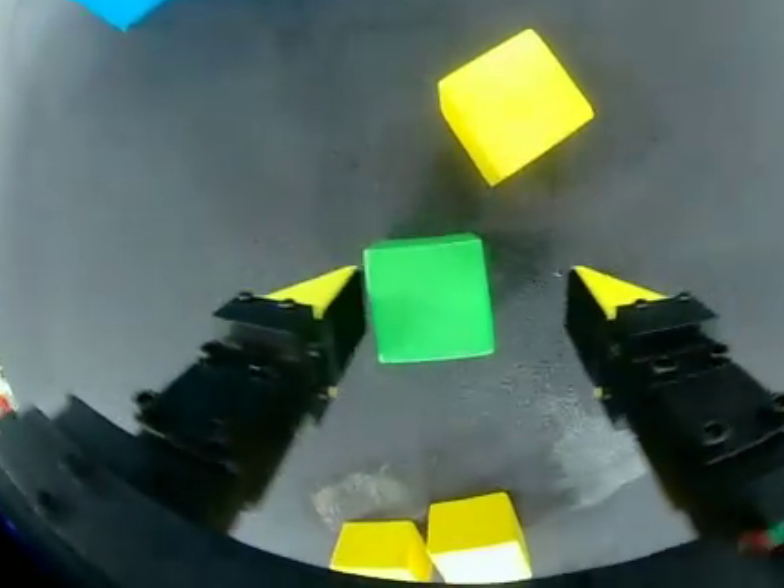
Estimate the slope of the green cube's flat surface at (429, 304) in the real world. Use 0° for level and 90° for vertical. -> 1°
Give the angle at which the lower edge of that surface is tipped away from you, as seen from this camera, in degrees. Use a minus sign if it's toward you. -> 14
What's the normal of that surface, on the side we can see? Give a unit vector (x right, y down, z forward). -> x=-0.18, y=0.22, z=-0.96
